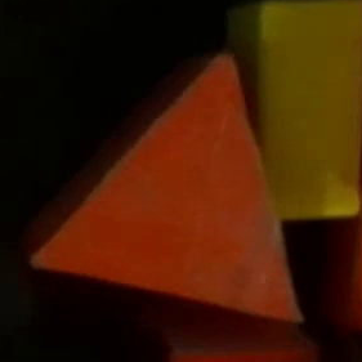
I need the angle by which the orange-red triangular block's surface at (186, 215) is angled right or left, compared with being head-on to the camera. 13° right.
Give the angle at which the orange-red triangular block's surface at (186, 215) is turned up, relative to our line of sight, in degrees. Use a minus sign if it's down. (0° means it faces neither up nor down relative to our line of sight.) -15
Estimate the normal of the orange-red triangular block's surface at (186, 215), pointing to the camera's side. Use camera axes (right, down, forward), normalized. [0.21, 0.21, -0.96]
